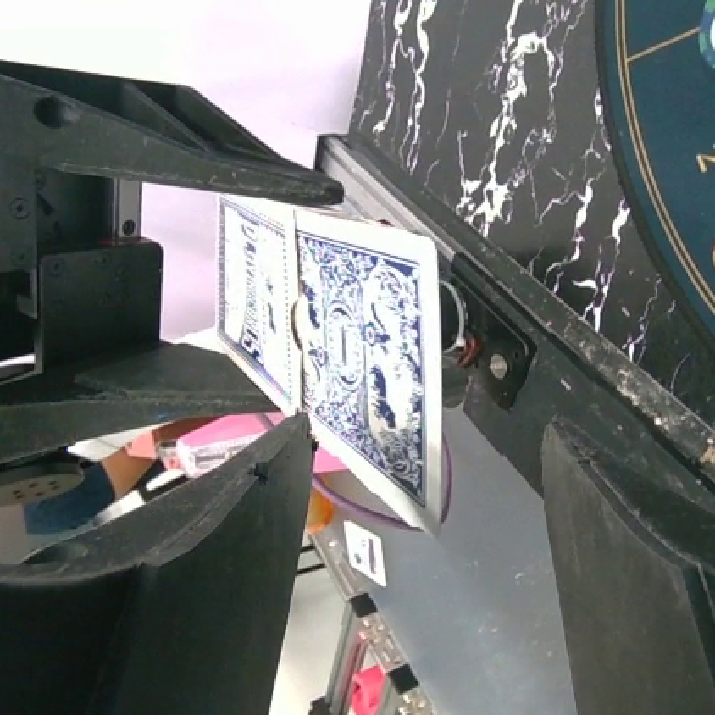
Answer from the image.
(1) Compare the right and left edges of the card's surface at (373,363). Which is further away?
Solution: Left.
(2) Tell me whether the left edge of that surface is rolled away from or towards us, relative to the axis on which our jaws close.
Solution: Away.
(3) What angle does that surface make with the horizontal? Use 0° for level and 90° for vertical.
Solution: 1 deg.
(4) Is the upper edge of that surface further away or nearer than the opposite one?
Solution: Nearer.
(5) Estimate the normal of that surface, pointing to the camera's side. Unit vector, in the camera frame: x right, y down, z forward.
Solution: x=-0.89, y=0.16, z=-0.44
